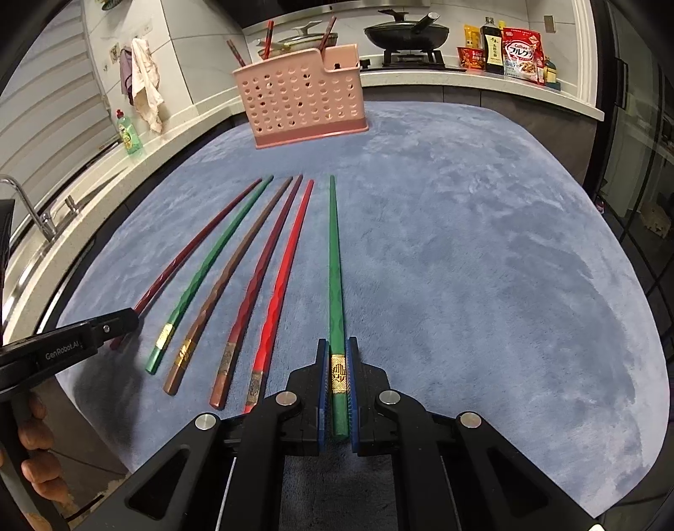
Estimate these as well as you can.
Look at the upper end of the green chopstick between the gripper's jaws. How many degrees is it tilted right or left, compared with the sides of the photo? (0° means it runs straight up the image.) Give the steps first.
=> Ends: upper (332, 175); lower (341, 439)
Result: left by 2 degrees
